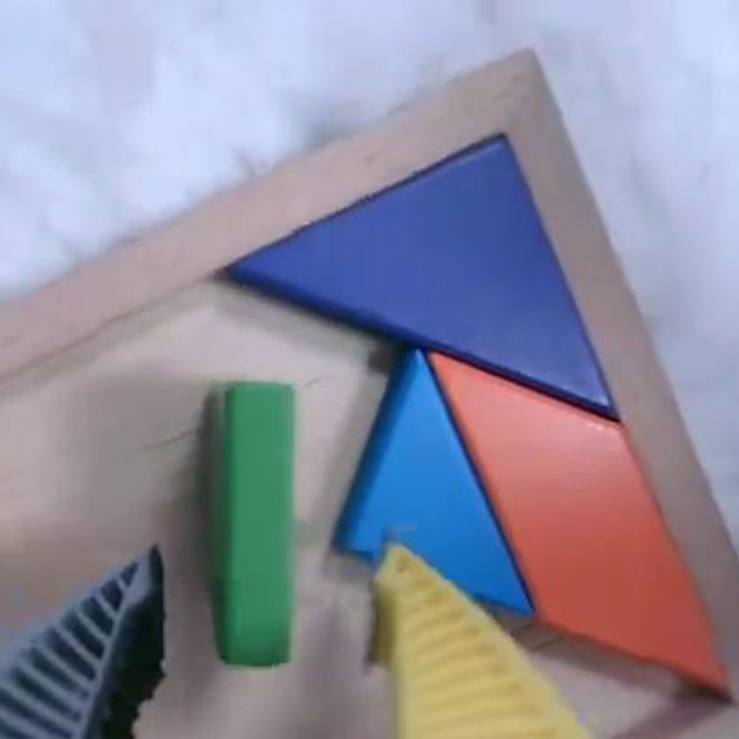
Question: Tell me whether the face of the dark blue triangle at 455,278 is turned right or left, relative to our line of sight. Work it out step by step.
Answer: Normal (right, down, forward): x=0.24, y=-0.04, z=-0.97
Result: right

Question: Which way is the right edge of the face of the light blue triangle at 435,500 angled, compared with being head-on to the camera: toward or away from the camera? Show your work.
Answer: Normal (right, down, forward): x=0.22, y=-0.02, z=-0.98
Result: away from the camera

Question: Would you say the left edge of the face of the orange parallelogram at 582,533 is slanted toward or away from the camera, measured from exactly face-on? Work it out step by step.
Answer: Normal (right, down, forward): x=0.26, y=-0.02, z=-0.97
Result: toward the camera

